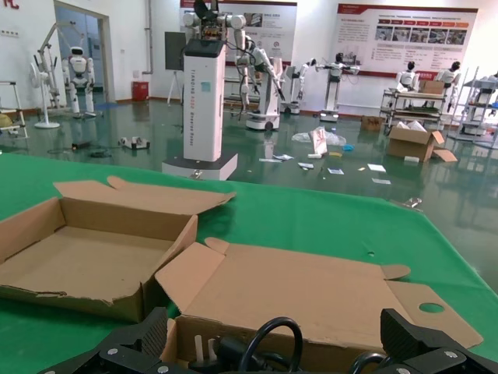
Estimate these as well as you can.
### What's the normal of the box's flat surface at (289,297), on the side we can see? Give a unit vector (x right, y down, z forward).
(0.11, -0.98, -0.14)

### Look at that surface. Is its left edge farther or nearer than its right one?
Nearer.

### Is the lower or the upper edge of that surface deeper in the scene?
Upper.

